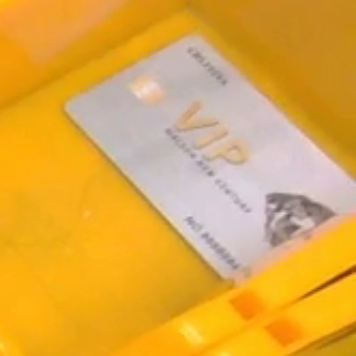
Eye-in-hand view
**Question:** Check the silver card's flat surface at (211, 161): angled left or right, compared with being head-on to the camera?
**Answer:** right

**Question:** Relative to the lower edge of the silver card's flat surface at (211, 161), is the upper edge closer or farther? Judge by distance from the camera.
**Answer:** farther

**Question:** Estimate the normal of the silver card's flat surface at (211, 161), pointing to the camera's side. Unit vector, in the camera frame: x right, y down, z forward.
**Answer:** [0.39, -0.46, -0.80]

